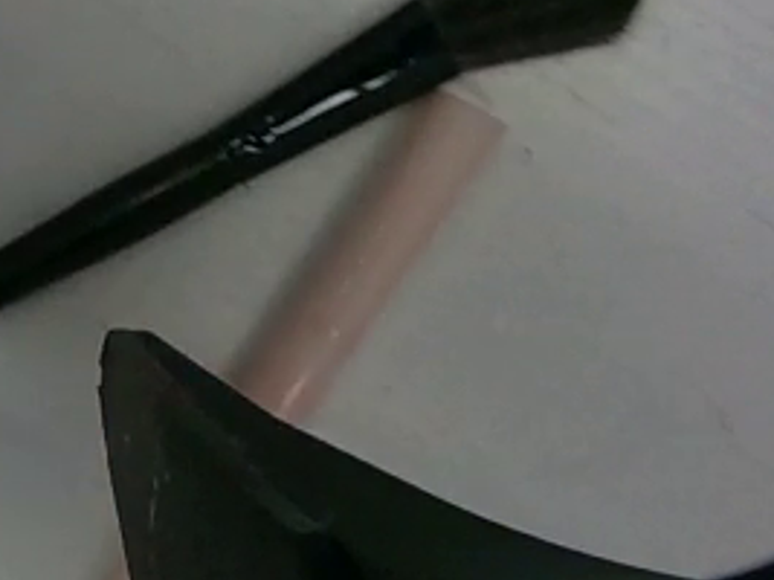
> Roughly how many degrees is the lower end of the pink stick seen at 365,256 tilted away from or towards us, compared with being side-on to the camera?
Away from us by 8°
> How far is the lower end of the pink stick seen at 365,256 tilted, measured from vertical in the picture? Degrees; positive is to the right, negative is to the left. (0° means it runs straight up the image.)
-34
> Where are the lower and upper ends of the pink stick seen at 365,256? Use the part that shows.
263,408 and 471,95
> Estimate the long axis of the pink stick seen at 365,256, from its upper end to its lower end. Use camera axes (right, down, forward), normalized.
x=-0.53, y=0.83, z=0.15
